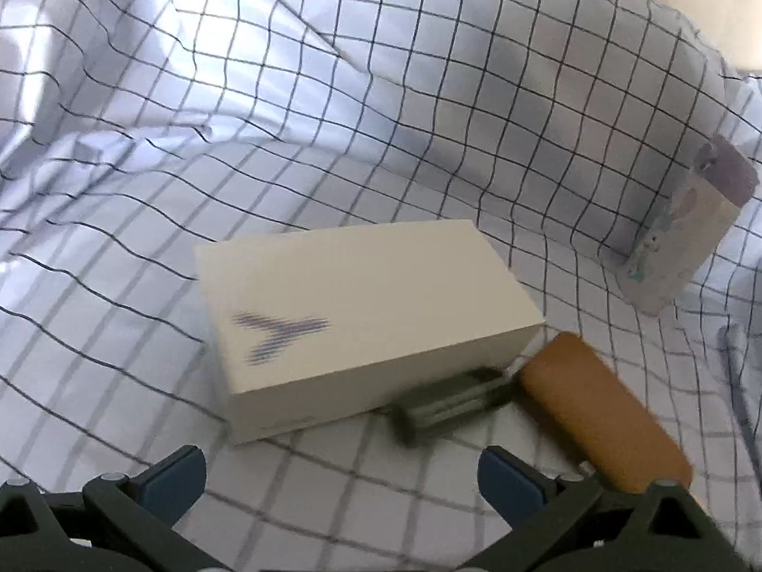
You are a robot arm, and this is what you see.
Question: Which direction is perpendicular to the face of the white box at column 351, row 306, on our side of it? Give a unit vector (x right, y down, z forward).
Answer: x=0.27, y=-0.68, z=-0.69

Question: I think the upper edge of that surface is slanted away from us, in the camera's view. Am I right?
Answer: Yes.

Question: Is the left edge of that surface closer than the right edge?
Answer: Yes.

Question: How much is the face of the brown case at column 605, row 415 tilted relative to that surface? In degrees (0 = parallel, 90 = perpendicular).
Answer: 3°.

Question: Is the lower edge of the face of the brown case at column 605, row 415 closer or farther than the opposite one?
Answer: Closer.

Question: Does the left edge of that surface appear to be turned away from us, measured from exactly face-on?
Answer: No.

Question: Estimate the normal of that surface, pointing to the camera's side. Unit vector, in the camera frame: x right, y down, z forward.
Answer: x=0.22, y=-0.70, z=-0.68

